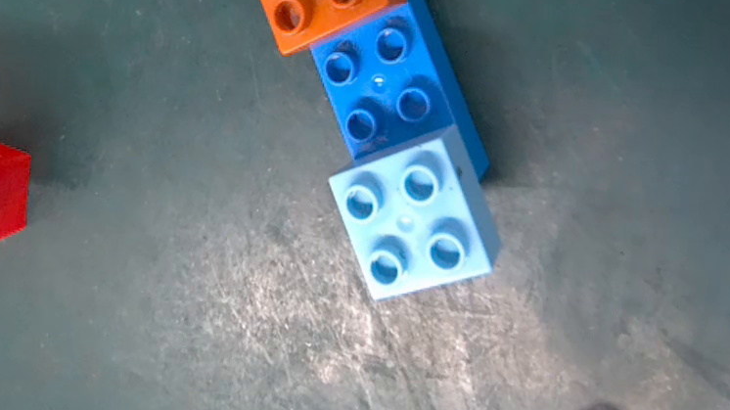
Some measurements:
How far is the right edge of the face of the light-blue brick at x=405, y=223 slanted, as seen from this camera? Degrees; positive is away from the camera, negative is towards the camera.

-12

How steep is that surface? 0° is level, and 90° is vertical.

2 degrees

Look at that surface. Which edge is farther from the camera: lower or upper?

lower

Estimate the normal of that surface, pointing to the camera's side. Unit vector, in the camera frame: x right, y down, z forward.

(-0.25, 0.24, -0.94)

